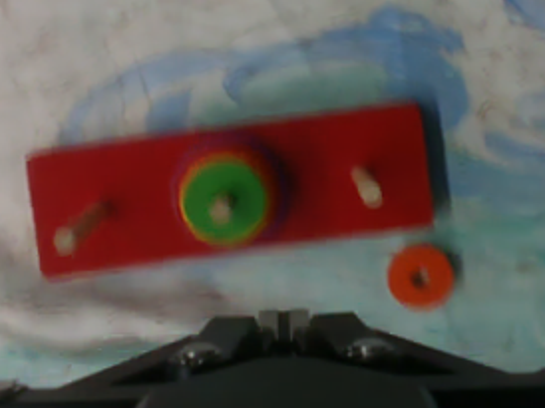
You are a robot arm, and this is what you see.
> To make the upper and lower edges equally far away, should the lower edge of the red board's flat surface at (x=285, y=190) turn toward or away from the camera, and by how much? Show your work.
Normal (right, down, forward): [-0.02, 0.15, -0.99]
Result: turn it toward the camera by 8°
